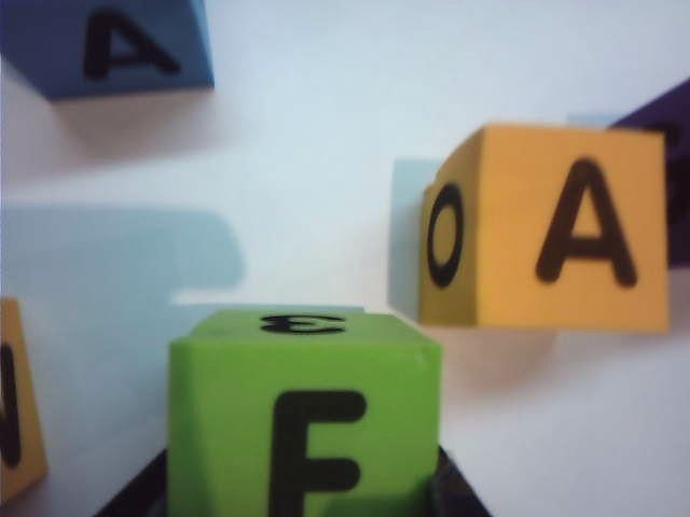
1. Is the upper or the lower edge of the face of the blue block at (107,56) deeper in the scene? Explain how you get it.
Normal (right, down, forward): x=0.18, y=0.98, z=-0.10
Result: The lower edge.
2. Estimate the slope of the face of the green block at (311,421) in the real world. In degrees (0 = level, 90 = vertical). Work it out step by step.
Normal (right, down, forward): x=0.10, y=-0.03, z=-0.99
Up: x=0.13, y=-0.11, z=-0.99
Result: 5°.
